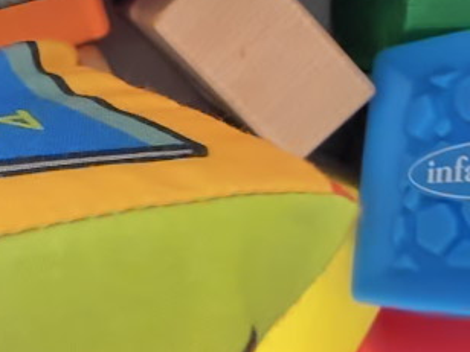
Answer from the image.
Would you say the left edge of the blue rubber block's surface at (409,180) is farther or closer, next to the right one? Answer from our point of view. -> farther
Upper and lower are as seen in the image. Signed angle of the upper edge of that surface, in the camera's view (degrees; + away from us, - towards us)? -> 10
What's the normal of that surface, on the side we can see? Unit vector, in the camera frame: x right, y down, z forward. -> (-0.71, -0.15, -0.69)
